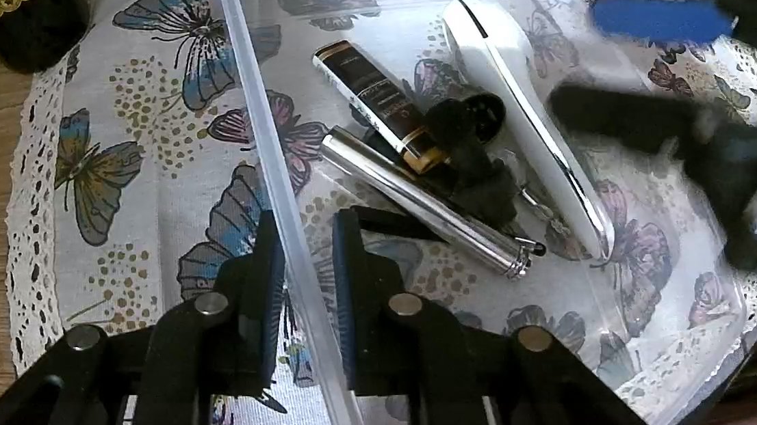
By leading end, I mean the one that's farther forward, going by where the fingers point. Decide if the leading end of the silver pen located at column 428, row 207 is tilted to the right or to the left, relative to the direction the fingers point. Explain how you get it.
Ends: left column 324, row 137; right column 530, row 275
Axis, right to left (right, down, forward): x=-0.82, y=-0.57, z=-0.01
Fingers: x=-0.16, y=-0.47, z=0.87
Result: To the left

